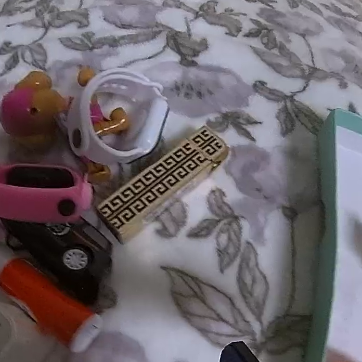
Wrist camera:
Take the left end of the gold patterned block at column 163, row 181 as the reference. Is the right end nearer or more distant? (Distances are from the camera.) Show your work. Ends: right column 219, row 136; left column 107, row 225
Axis, left to right (right, down, forward): [0.72, -0.58, 0.39]
Result: more distant
